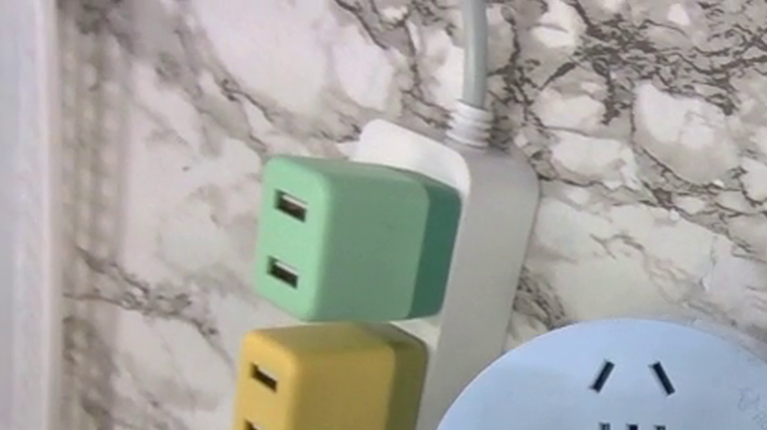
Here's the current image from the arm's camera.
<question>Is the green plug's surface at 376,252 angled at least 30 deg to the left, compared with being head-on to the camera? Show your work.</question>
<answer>Normal (right, down, forward): x=0.62, y=0.25, z=-0.74
Result: no</answer>
